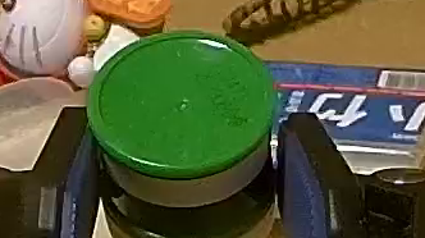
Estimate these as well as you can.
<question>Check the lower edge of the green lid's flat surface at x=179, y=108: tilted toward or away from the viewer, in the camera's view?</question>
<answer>Toward the viewer.</answer>
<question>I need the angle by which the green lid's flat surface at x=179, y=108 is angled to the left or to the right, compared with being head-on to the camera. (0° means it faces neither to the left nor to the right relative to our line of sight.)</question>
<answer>To the left by 5 degrees.</answer>
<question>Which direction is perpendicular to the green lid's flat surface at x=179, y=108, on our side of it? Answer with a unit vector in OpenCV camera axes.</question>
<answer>x=-0.05, y=-0.64, z=-0.77</answer>
